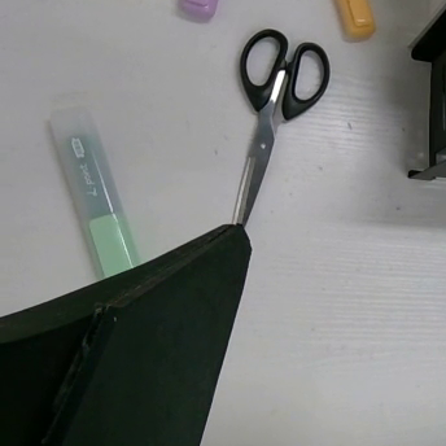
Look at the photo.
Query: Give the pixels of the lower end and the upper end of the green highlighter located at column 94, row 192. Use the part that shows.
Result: column 119, row 273 and column 67, row 109
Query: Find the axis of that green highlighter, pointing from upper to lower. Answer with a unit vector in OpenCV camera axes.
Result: [0.31, 0.94, -0.13]
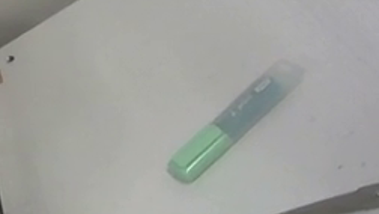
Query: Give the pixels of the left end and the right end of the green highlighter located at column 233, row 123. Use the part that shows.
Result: column 174, row 177 and column 296, row 64
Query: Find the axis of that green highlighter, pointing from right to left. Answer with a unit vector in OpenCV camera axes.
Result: [-0.67, 0.68, -0.31]
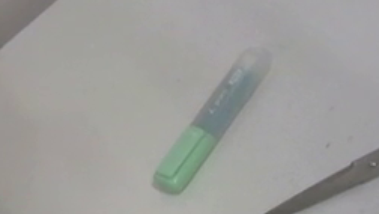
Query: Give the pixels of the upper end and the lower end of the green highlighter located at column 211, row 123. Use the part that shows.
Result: column 264, row 49 and column 162, row 191
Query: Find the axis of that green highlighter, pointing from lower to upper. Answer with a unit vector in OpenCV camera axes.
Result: [0.52, -0.74, 0.42]
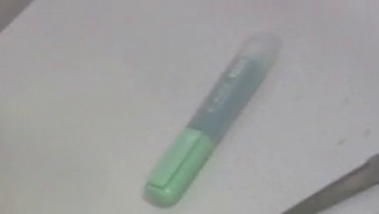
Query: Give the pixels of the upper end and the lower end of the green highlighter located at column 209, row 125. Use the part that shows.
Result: column 273, row 35 and column 153, row 204
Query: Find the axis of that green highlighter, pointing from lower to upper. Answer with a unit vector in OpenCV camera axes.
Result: [0.51, -0.73, 0.46]
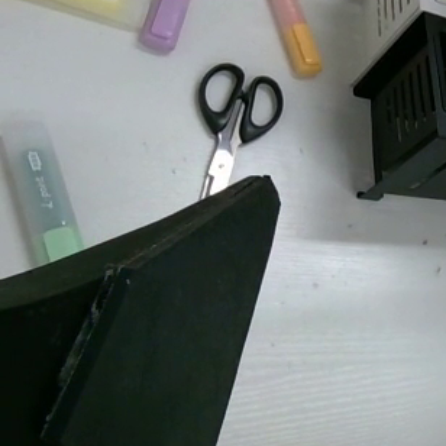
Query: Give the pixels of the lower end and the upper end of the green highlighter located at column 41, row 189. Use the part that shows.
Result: column 58, row 260 and column 23, row 118
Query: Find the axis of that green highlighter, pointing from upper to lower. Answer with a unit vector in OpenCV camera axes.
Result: [0.31, 0.92, -0.25]
